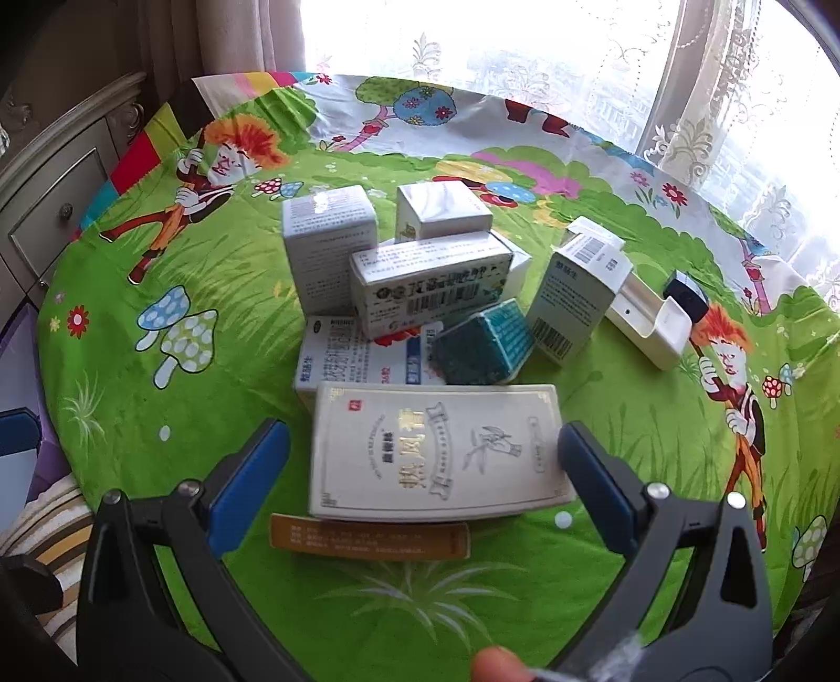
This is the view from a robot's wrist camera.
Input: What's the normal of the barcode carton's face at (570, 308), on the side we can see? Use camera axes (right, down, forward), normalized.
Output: [-0.71, 0.52, -0.47]
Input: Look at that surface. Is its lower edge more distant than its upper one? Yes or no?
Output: Yes.
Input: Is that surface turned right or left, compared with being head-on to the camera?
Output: Left.
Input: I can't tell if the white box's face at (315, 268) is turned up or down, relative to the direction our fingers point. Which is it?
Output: Down.
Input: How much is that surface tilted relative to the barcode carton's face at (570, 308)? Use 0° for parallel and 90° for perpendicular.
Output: 64 deg.
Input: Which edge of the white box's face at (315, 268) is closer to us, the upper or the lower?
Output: The upper edge.
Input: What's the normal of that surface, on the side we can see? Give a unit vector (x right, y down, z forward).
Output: [0.31, 0.76, -0.57]
